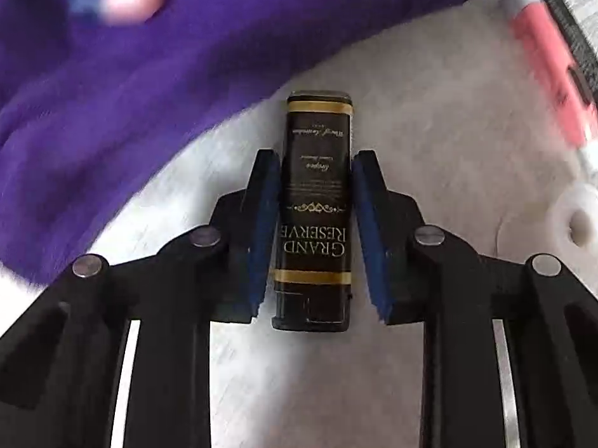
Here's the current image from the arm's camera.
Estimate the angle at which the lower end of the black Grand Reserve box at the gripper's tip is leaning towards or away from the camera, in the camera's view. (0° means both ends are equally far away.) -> towards by 9 degrees
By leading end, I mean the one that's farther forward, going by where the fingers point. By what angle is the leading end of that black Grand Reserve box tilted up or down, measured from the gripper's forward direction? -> up by 45 degrees
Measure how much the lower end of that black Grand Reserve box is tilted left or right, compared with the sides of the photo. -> left by 3 degrees
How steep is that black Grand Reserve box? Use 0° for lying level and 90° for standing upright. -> 3 degrees
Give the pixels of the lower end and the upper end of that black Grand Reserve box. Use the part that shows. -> (308,332) and (319,91)
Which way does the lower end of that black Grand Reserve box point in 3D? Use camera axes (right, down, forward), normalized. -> x=-0.06, y=0.99, z=-0.11
